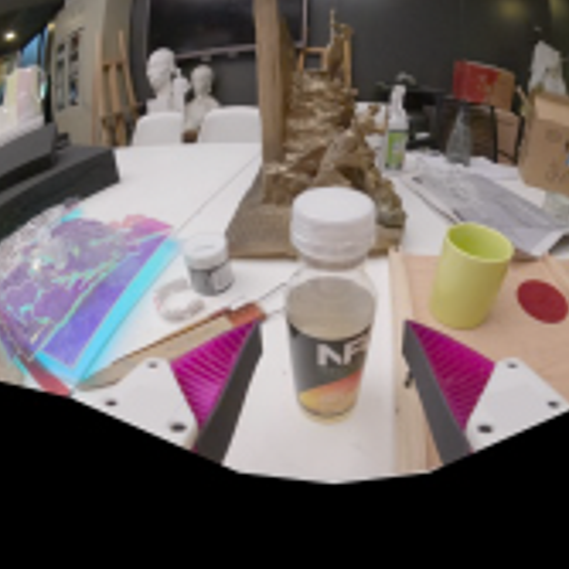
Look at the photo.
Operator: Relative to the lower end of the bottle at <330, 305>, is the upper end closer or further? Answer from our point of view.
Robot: closer
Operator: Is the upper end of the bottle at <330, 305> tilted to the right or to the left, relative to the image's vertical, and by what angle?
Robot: right by 3 degrees
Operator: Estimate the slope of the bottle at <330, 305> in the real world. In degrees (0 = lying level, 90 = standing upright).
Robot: 84 degrees
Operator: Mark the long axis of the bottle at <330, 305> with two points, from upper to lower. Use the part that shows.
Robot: <336, 188> and <324, 420>
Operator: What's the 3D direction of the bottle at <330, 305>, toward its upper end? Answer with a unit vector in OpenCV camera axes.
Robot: x=-0.03, y=-0.82, z=-0.57
